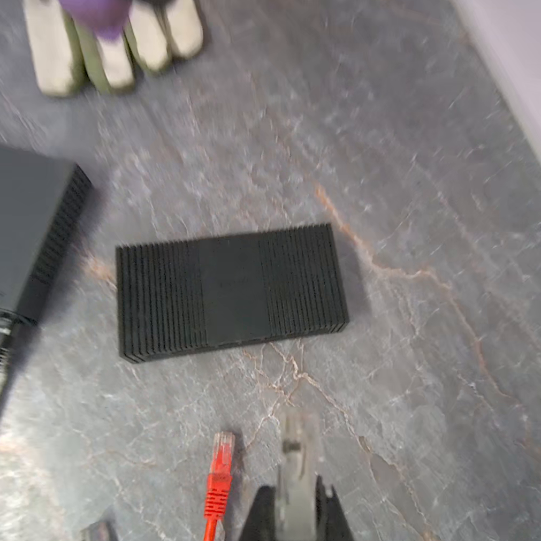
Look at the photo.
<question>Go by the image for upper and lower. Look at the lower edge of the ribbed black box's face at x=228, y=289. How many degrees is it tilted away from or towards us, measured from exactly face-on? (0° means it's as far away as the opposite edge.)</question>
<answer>Towards by 18°</answer>
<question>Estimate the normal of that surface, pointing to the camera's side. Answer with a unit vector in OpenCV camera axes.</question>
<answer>(0.04, -0.35, -0.93)</answer>
